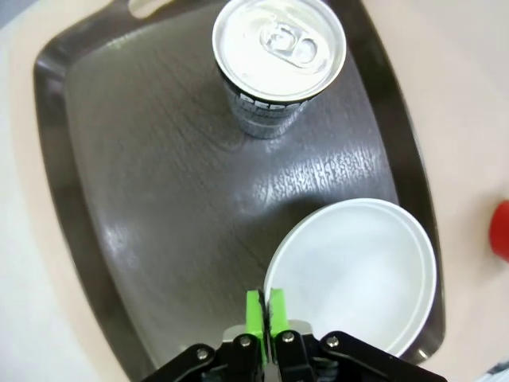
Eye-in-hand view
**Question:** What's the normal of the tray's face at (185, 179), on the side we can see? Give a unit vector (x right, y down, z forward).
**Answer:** x=0.01, y=0.07, z=-1.00

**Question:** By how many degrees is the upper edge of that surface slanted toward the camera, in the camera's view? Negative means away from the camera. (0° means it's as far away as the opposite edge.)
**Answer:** 2

